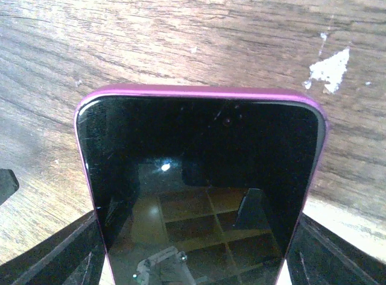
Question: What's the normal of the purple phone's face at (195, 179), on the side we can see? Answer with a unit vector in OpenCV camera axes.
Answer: (-0.02, 0.46, -0.89)

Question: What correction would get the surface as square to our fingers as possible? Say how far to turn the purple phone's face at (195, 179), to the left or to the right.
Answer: Turn it 1 degree right.

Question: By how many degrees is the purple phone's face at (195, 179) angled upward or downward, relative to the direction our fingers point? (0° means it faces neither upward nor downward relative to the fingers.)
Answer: 2 degrees down.

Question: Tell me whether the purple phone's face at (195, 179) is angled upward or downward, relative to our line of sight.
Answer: Down.

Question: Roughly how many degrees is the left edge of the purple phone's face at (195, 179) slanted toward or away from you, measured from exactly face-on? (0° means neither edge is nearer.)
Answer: 1 degree away.

